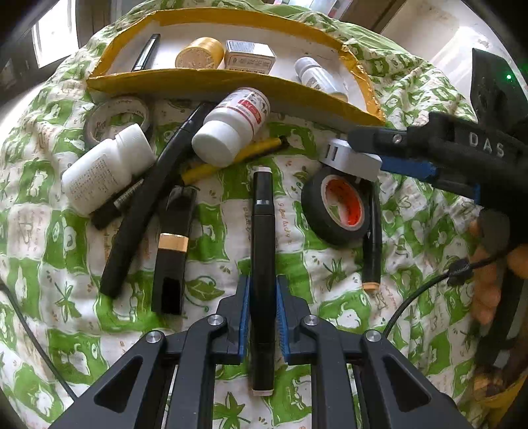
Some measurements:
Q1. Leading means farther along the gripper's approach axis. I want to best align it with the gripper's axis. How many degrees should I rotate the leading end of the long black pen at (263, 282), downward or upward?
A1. turn it downward by 55°

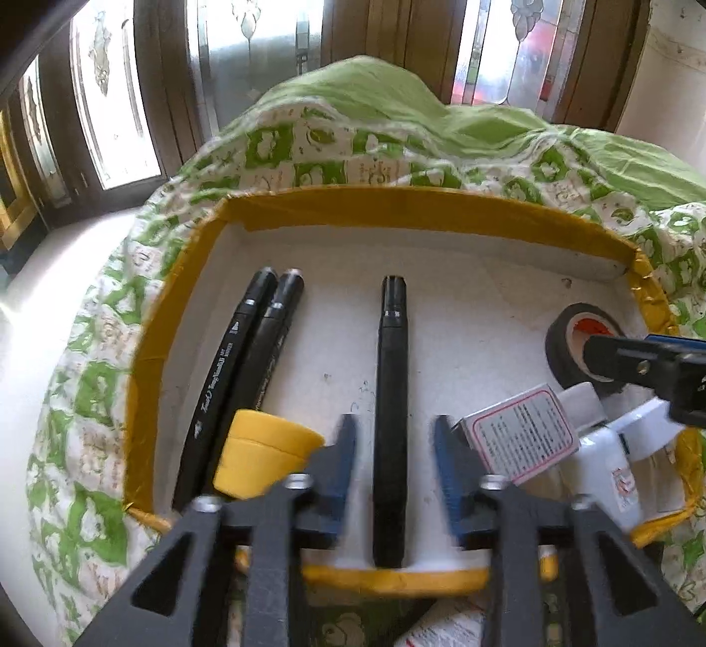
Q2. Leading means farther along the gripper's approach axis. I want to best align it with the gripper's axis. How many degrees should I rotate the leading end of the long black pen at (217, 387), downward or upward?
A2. turn it downward by 44°

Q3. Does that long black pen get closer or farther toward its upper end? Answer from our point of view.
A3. farther

